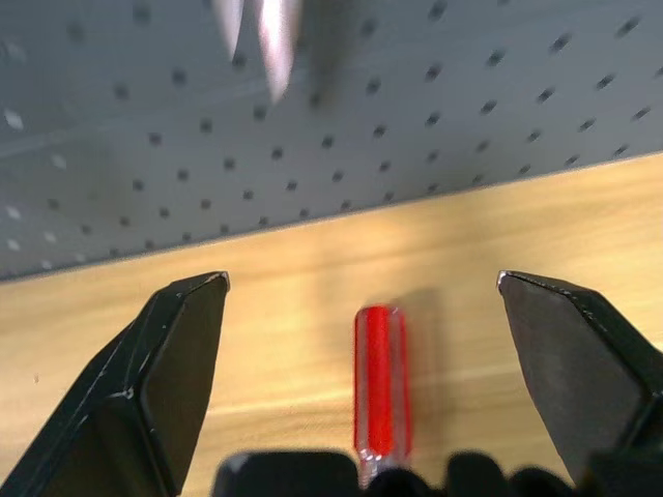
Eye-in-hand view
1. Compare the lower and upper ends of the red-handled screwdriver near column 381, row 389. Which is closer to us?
lower
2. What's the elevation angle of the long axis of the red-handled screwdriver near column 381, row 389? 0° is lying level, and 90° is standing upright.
1 deg
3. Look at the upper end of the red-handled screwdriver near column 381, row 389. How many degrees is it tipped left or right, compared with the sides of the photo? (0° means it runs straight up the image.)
2 deg left
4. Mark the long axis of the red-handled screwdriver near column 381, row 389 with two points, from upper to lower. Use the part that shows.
column 378, row 304 and column 385, row 484
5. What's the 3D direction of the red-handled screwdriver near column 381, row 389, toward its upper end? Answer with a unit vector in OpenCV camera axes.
(0.02, -0.86, 0.51)
